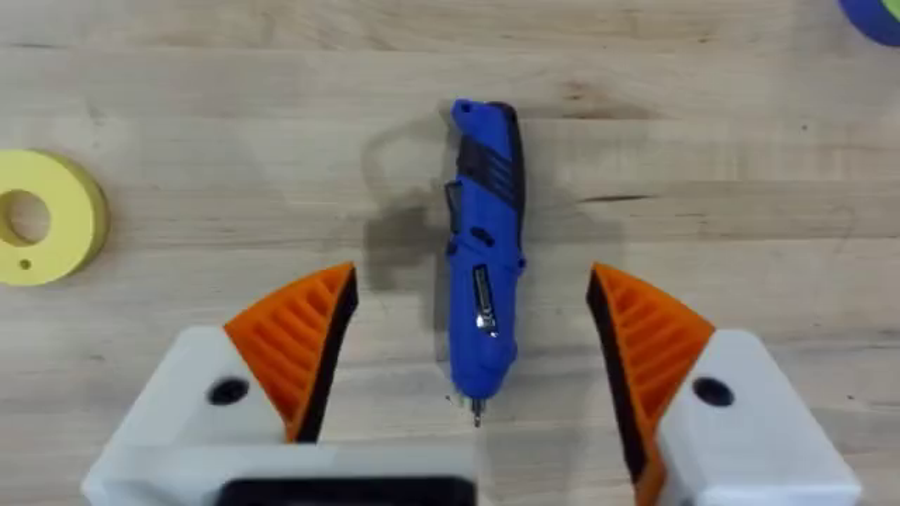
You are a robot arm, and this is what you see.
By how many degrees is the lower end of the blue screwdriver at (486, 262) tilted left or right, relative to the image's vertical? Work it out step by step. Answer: Ends: lower (480, 426); upper (491, 100)
Result: 2° left
